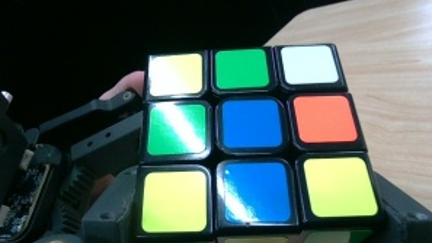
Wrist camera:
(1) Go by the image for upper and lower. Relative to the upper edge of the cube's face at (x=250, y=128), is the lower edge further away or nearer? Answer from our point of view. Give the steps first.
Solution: Normal (right, down, forward): (-0.05, -0.51, -0.86)
Result: Nearer
